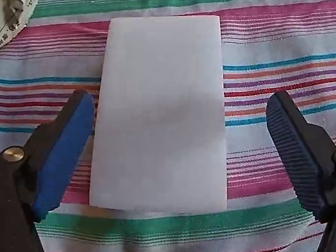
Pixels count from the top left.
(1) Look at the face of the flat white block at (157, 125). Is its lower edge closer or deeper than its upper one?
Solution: closer
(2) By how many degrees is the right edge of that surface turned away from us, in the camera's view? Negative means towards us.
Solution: -3
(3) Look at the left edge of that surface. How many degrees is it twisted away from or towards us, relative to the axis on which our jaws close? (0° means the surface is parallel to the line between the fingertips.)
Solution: 0 degrees
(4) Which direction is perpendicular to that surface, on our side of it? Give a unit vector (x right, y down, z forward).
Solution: [-0.03, -0.22, -0.97]
